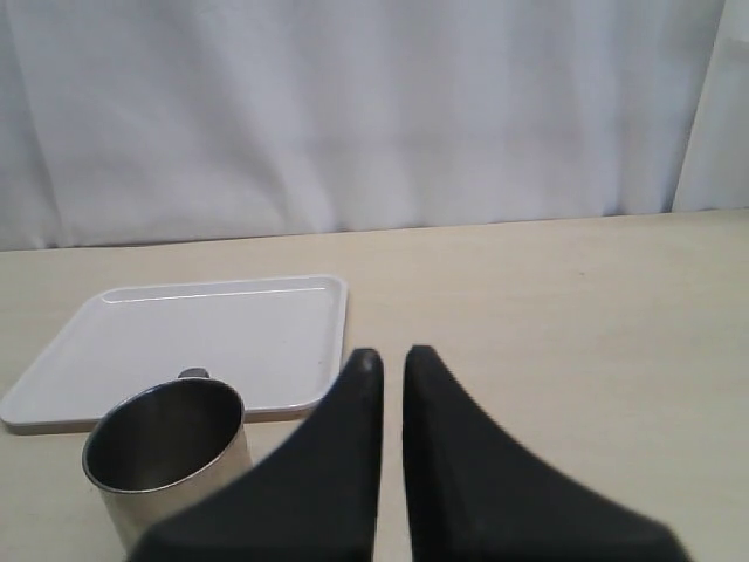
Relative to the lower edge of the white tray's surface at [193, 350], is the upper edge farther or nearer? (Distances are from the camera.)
farther
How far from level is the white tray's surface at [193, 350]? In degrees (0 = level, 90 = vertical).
0 degrees
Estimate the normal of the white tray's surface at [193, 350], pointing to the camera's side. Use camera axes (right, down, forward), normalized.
(-0.07, -0.87, -0.49)
